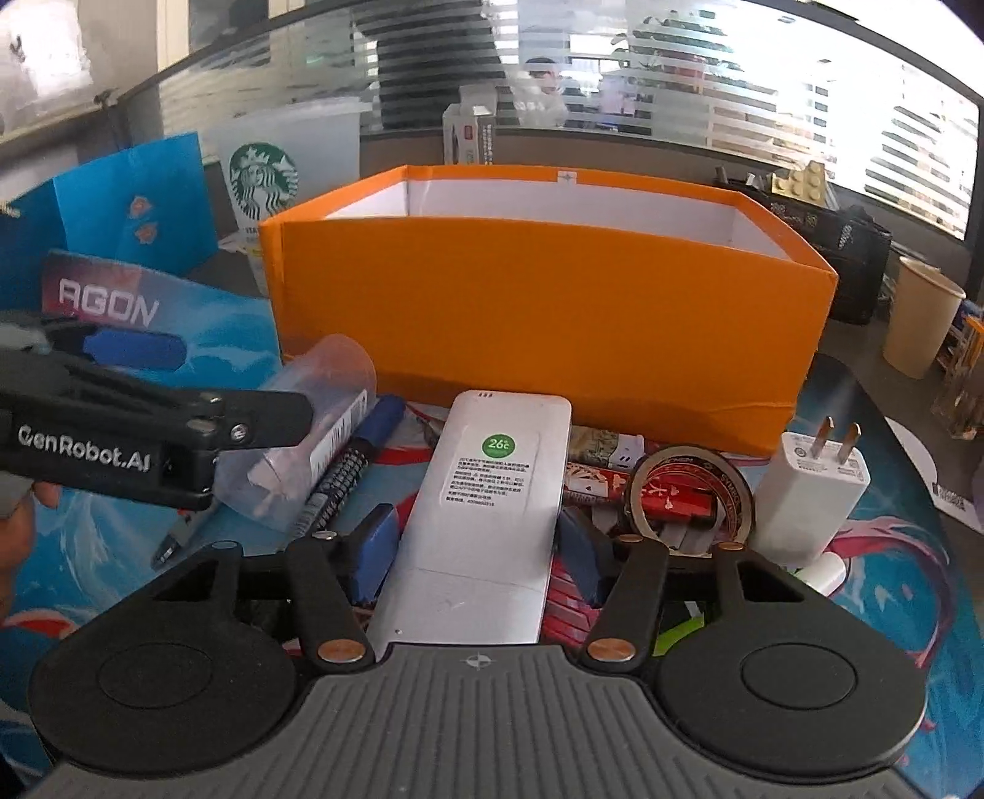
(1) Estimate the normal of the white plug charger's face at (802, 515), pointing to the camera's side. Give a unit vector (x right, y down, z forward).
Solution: x=-0.33, y=0.52, z=-0.79
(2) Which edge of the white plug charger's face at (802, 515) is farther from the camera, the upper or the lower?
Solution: The lower edge
